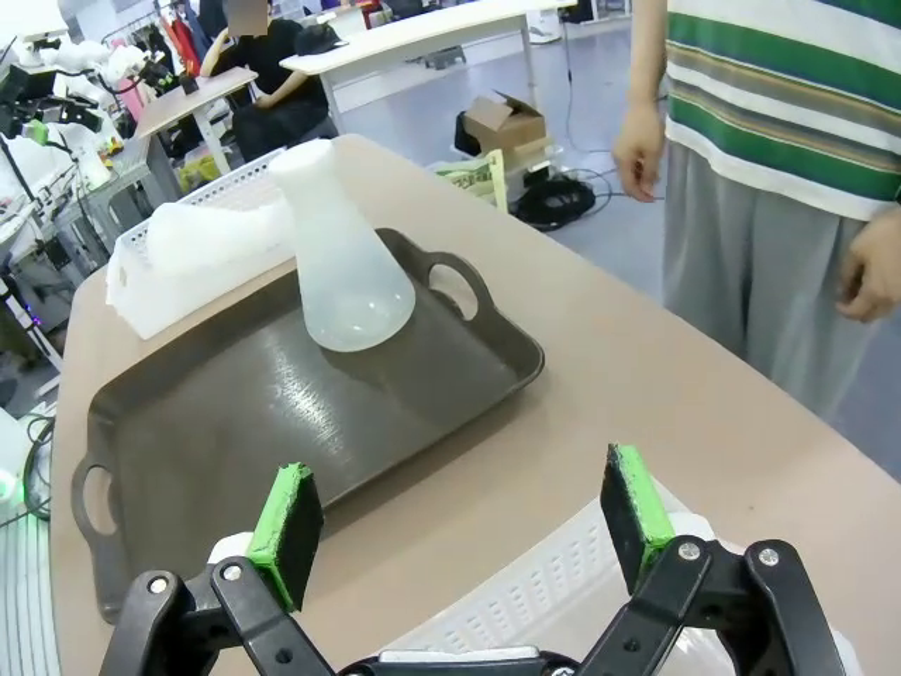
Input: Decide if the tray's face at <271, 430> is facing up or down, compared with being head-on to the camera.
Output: up
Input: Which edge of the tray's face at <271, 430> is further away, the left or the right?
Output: left
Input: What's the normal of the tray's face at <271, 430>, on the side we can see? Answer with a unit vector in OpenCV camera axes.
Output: [-0.21, -0.71, -0.68]
